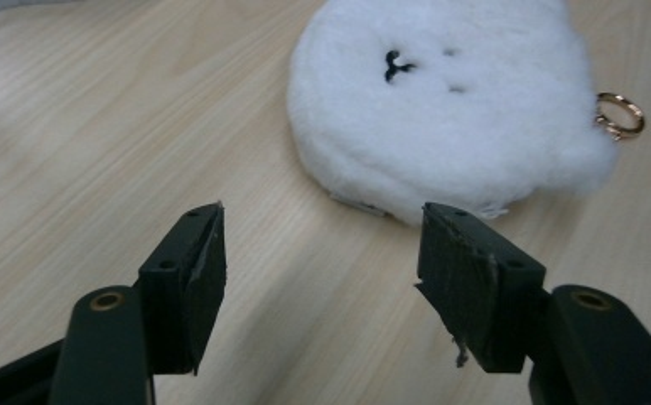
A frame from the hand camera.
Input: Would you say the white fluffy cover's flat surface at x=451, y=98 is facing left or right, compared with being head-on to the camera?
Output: right
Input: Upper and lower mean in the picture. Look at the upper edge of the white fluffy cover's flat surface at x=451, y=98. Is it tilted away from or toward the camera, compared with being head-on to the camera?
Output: away
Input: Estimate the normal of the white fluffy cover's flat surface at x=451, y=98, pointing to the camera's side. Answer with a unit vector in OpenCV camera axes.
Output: (0.08, -0.38, -0.92)
